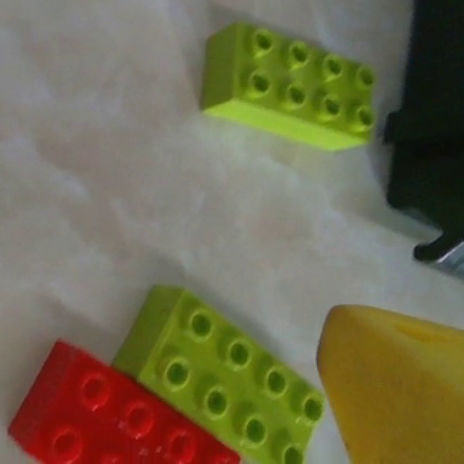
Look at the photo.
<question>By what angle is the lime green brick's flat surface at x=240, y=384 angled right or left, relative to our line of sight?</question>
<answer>Right by 37°</answer>
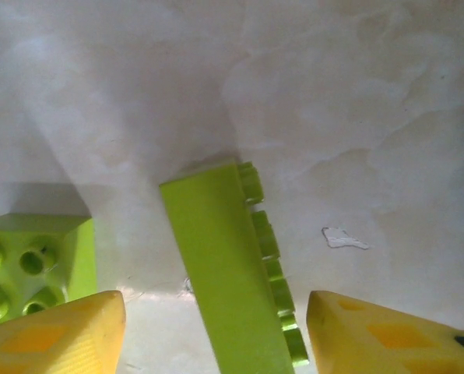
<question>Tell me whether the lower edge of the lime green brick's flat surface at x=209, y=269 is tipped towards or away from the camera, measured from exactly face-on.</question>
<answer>Away</answer>
